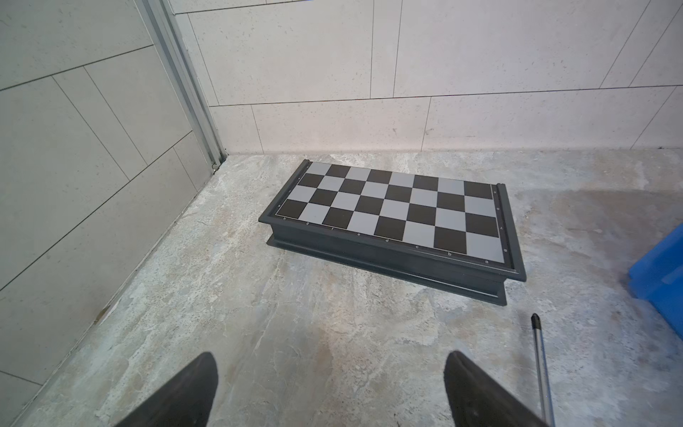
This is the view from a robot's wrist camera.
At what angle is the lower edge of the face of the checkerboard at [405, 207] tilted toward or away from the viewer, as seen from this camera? toward by 49°
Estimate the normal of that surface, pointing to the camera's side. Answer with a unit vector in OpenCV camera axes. [-0.07, -0.74, -0.67]
